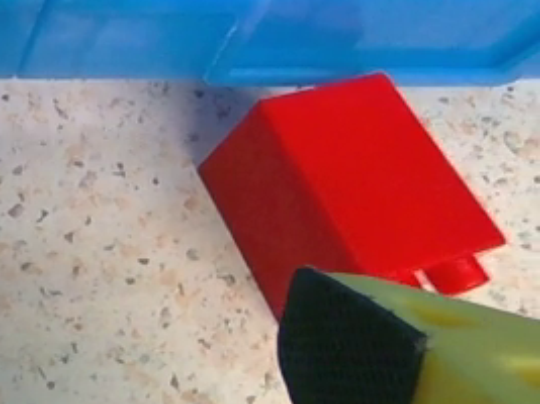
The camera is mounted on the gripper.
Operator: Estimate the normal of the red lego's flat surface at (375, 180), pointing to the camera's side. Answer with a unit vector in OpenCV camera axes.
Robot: x=0.42, y=-0.40, z=-0.81
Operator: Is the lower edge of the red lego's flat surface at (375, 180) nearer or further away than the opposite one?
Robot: Nearer.
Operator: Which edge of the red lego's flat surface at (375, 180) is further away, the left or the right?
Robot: Right.
